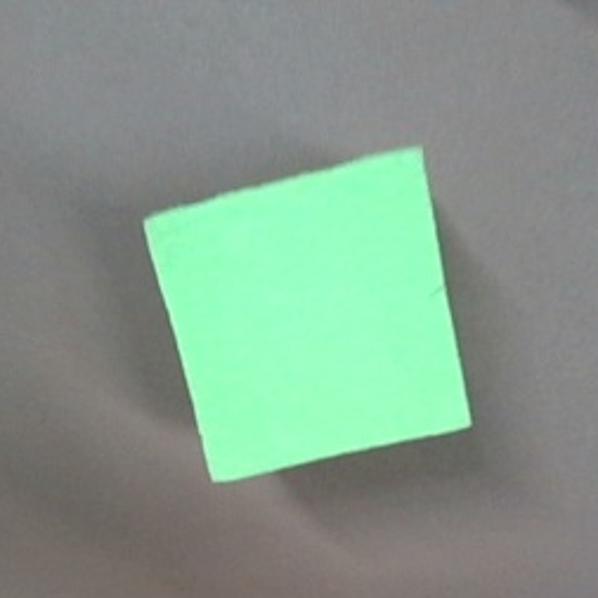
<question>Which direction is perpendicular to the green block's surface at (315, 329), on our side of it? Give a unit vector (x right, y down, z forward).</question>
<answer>x=-0.12, y=0.04, z=-0.99</answer>
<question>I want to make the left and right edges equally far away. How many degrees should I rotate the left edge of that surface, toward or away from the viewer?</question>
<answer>Turn it 6° toward the viewer.</answer>
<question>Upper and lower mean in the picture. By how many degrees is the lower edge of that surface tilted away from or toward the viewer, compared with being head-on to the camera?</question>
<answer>4° away.</answer>
